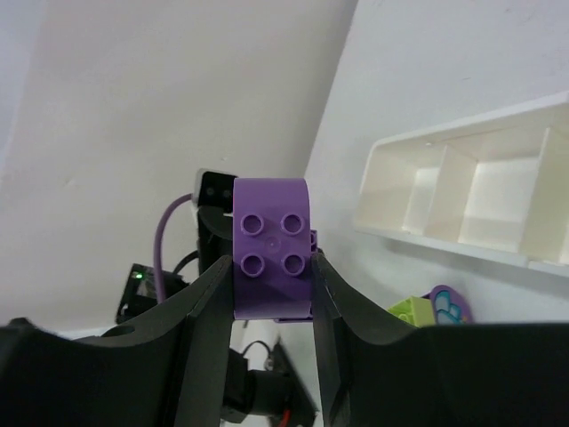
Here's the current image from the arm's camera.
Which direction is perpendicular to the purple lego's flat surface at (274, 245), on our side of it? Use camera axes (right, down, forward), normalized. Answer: x=0.02, y=-0.22, z=-0.98
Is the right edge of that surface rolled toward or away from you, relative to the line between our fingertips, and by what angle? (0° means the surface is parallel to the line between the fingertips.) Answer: away by 2°
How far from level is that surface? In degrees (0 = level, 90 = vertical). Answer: 71°
